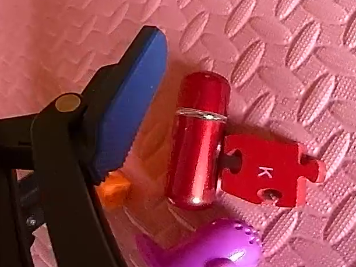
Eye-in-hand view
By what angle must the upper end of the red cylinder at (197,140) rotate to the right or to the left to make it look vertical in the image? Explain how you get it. Ends: upper (207,71); lower (188,209)
Result: Turn it left by 8 degrees
